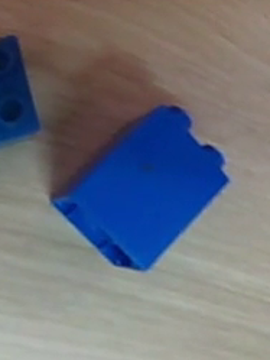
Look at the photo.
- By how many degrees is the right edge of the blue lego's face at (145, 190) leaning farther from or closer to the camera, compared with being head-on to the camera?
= Farther from the camera by 20 degrees
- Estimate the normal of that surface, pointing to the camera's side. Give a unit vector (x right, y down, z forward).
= x=0.32, y=-0.08, z=-0.94
